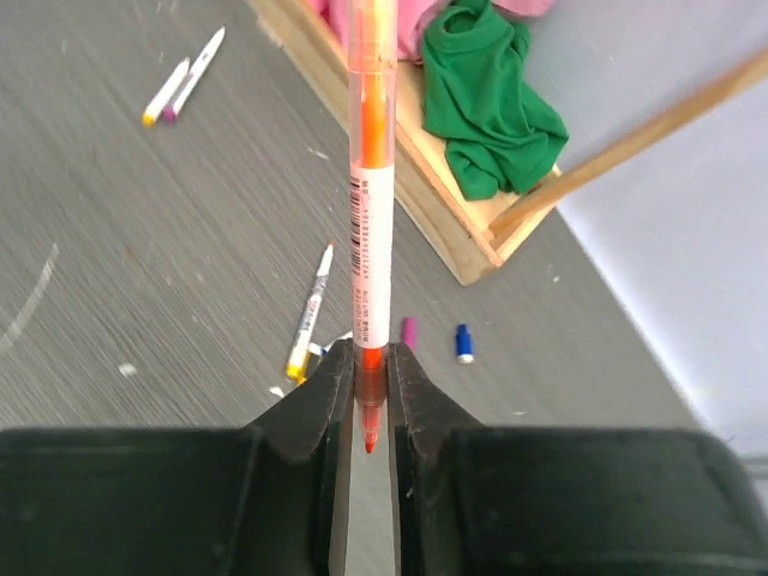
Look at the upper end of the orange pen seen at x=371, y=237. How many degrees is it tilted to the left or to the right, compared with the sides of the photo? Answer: 0°.
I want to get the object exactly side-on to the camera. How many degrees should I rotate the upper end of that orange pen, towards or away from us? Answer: Turn it 27° away from us.
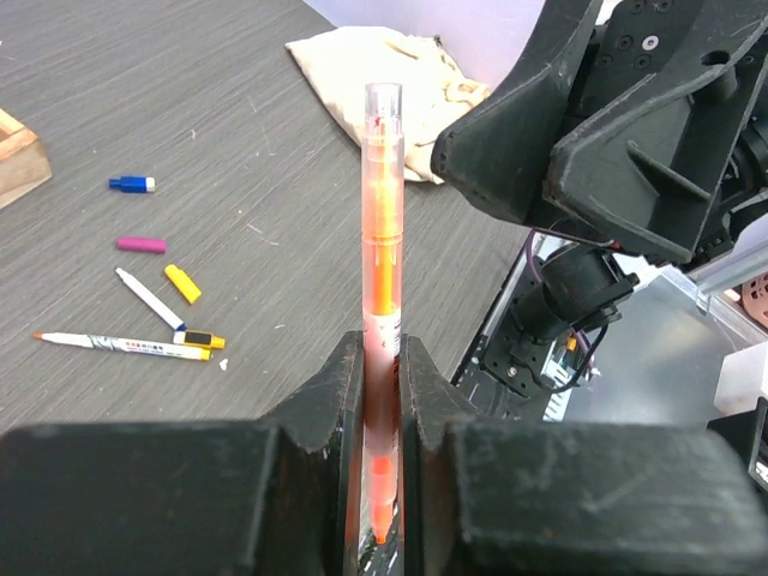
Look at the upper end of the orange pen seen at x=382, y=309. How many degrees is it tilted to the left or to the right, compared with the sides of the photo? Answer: 0°.
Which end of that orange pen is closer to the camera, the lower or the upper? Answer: Upper.
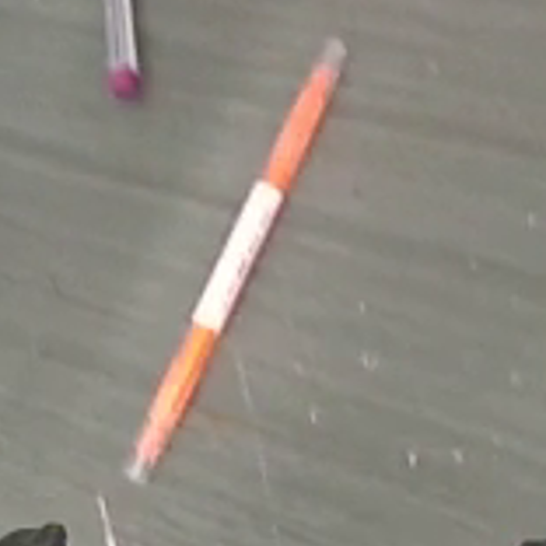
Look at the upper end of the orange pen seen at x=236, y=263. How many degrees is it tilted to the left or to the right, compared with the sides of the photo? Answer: 25° right.
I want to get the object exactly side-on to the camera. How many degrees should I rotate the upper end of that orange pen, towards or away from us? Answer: Turn it 12° towards us.
